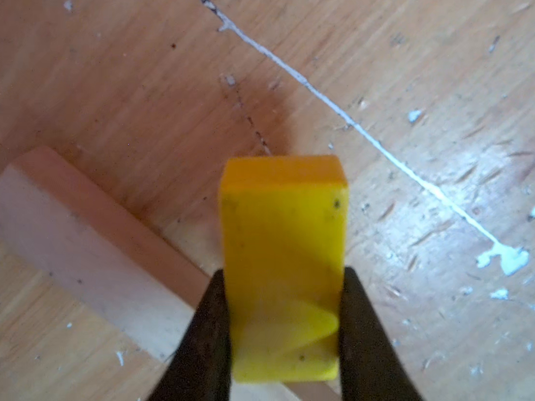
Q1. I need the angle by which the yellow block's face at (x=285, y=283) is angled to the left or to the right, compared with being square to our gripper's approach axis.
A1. 1 degree right

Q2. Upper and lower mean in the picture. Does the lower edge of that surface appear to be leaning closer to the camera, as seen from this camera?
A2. nope

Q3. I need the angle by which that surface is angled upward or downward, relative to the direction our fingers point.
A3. 12 degrees up

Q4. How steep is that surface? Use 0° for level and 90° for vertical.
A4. 4 degrees

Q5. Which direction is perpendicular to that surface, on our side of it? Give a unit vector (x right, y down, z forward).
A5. (-0.04, 0.52, -0.85)

